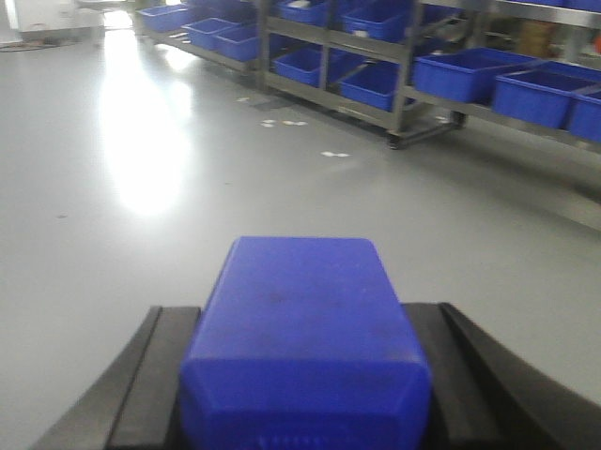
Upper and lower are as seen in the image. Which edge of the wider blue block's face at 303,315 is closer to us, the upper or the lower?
Lower

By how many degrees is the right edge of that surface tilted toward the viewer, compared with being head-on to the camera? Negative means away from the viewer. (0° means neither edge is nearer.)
-3

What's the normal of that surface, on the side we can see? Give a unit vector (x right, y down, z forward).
x=0.03, y=-0.92, z=-0.39

